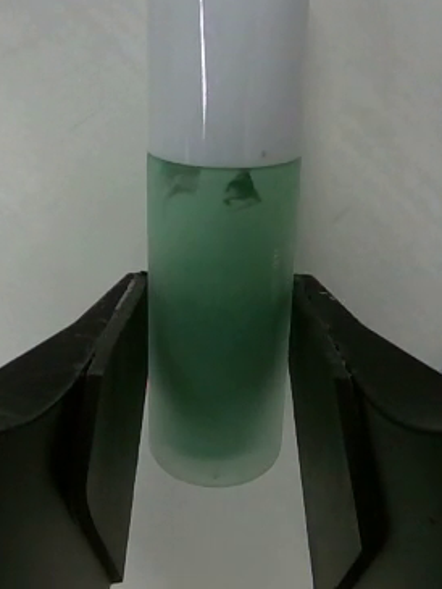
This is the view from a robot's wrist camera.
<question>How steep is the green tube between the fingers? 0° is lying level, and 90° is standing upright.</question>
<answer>2 degrees</answer>
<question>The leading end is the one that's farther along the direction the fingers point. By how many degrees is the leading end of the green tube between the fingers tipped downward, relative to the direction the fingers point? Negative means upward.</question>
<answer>-57</answer>
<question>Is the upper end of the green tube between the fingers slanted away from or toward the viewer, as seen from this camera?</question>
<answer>toward</answer>
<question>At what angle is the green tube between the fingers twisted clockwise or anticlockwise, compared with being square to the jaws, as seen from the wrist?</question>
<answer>clockwise by 5 degrees</answer>
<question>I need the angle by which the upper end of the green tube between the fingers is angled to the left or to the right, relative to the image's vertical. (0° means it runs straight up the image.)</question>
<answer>right by 4 degrees</answer>
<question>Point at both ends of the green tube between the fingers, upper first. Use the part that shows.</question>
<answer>(233, 158) and (209, 485)</answer>
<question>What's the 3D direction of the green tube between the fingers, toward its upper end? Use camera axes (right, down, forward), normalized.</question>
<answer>(0.07, -0.91, -0.42)</answer>
